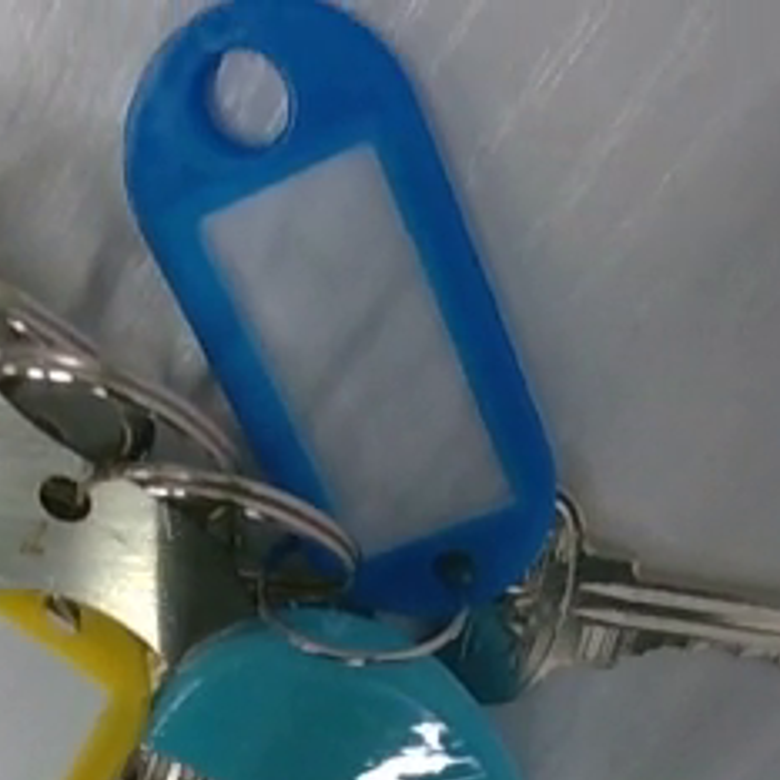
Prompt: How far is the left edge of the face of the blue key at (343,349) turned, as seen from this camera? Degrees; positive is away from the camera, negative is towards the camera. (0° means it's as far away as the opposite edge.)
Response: 6

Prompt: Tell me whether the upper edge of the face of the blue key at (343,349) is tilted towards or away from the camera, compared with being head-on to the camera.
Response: towards the camera

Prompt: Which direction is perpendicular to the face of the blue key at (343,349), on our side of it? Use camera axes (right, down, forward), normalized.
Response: [-0.07, 0.42, -0.90]

